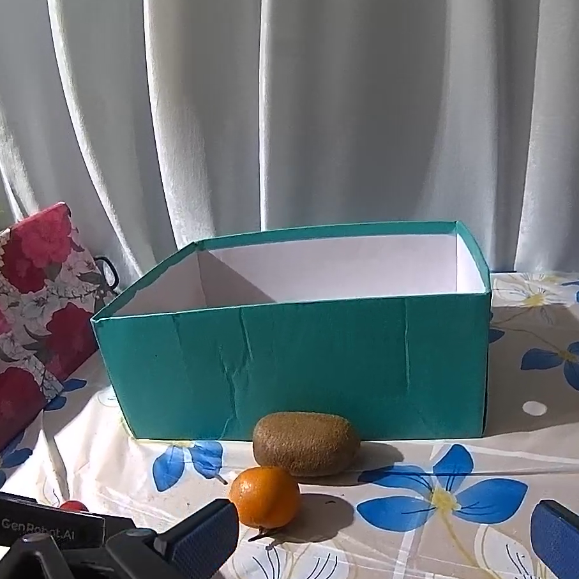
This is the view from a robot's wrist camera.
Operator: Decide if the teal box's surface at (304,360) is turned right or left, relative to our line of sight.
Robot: Left
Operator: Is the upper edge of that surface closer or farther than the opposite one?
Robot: Closer
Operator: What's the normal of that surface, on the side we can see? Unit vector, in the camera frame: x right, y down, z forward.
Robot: (-0.21, 0.37, -0.91)
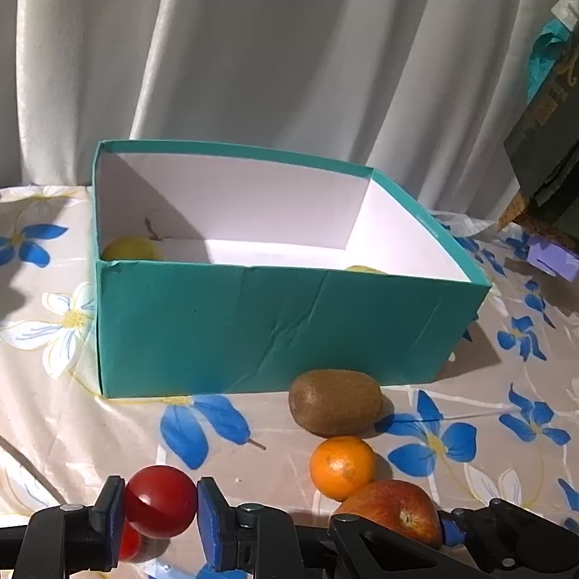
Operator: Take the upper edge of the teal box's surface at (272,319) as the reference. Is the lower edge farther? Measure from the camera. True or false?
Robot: True
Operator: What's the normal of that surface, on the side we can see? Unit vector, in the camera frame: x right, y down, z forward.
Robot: (0.31, 0.62, -0.72)
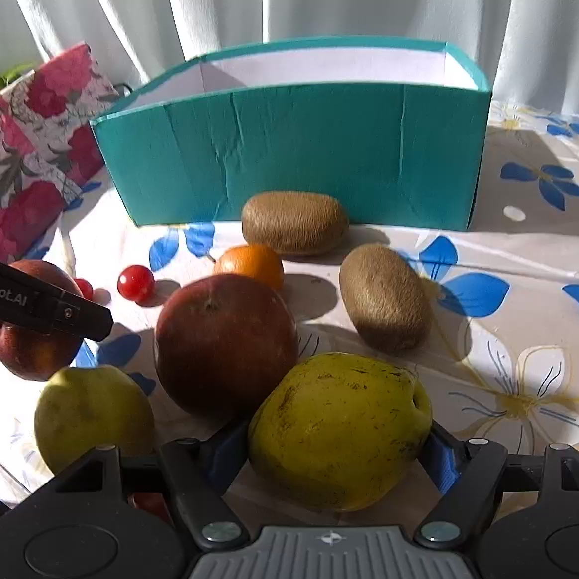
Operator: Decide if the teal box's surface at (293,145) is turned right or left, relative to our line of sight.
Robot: Left
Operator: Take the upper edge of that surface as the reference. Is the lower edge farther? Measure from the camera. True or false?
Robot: True
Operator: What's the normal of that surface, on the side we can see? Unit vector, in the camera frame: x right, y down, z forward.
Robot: (-0.21, 0.74, -0.64)
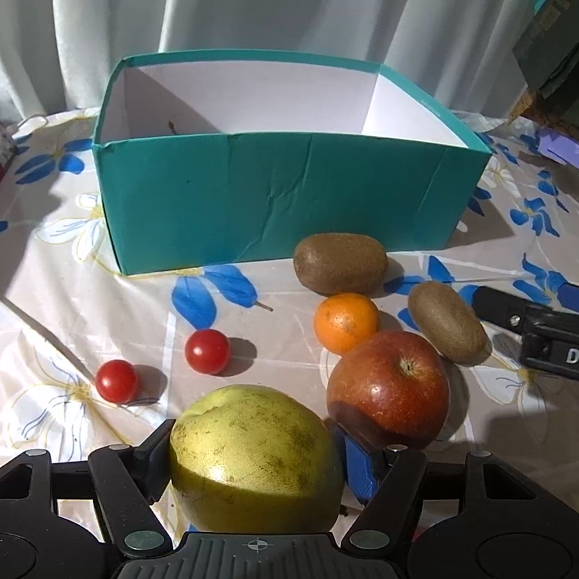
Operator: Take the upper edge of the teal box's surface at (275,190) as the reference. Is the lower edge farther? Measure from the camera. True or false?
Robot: True
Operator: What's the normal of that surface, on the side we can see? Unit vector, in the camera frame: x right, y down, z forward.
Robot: (0.25, 0.77, -0.59)
